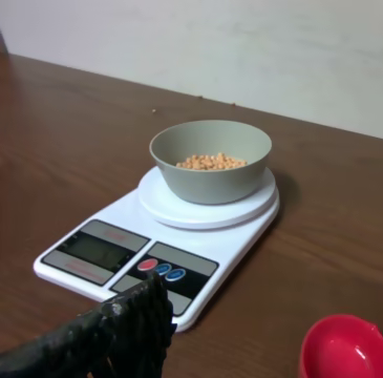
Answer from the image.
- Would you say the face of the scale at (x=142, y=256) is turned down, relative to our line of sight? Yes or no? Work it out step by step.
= Normal (right, down, forward): [-0.17, -0.79, -0.59]
Result: No
